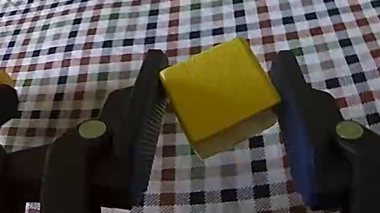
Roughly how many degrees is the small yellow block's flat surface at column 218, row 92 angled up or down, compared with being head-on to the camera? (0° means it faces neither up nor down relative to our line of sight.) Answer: up by 17 deg
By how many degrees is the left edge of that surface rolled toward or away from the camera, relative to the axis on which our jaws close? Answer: away from the camera by 7 deg
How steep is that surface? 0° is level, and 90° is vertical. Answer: 16 deg
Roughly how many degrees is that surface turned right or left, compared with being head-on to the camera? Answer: left by 7 deg
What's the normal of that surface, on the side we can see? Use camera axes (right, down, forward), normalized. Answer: (-0.19, -0.26, -0.95)
